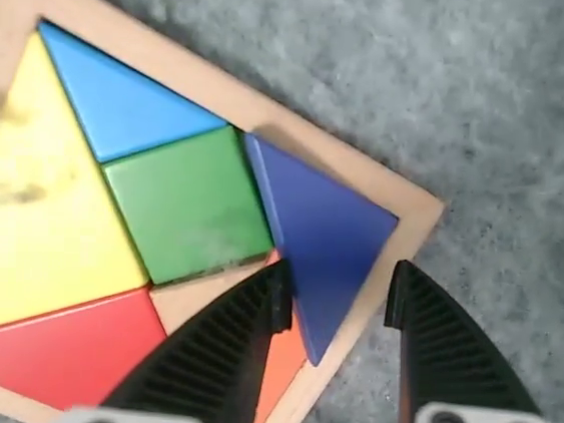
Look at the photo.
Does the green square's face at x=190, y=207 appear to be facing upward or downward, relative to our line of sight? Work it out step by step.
Normal (right, down, forward): [-0.02, 0.27, -0.96]
Result: downward
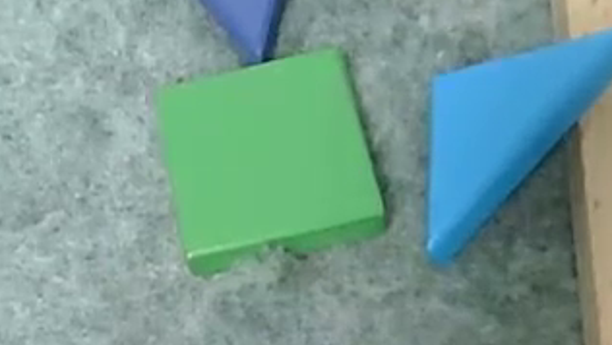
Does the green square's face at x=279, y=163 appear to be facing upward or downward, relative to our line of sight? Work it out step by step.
Normal (right, down, forward): [-0.08, -0.45, -0.89]
Result: upward
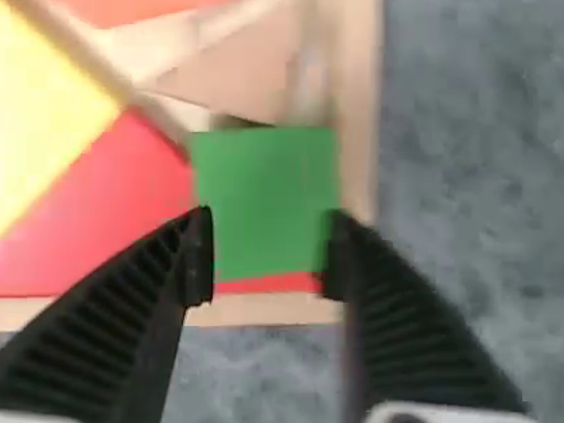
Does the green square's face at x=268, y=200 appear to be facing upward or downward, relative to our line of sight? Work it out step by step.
Normal (right, down, forward): [0.13, 0.24, -0.96]
Result: downward
